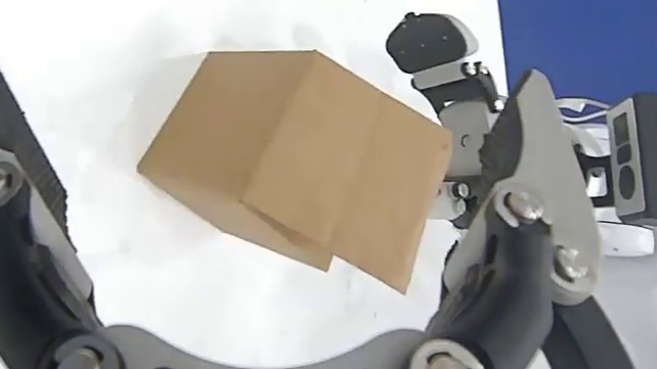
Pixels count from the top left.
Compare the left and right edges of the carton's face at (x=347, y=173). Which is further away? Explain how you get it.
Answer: Normal (right, down, forward): x=0.49, y=0.01, z=-0.87
Result: Right
